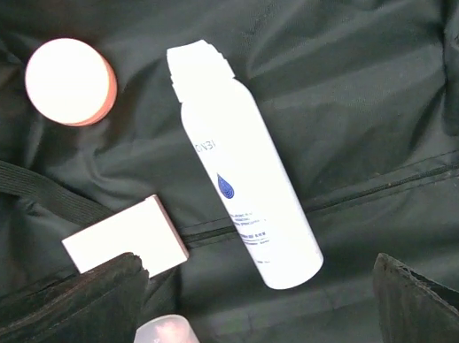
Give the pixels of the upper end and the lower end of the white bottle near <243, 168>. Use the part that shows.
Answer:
<182, 42> and <299, 284>
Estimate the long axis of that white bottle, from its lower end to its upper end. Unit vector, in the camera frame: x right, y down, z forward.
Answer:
[-0.44, -0.89, -0.15]
